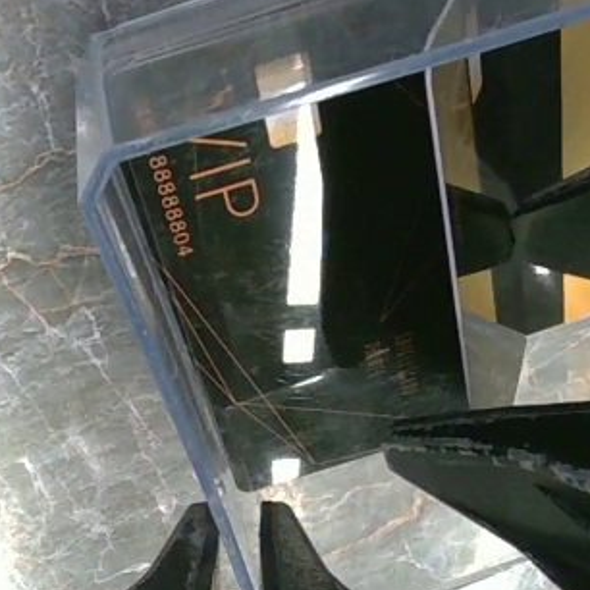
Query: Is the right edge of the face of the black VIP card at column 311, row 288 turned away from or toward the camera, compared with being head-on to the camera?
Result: away
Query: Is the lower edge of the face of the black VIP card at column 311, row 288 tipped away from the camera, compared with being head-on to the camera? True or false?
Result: true
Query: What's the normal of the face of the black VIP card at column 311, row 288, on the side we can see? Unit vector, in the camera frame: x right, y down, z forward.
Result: x=0.20, y=0.46, z=-0.87
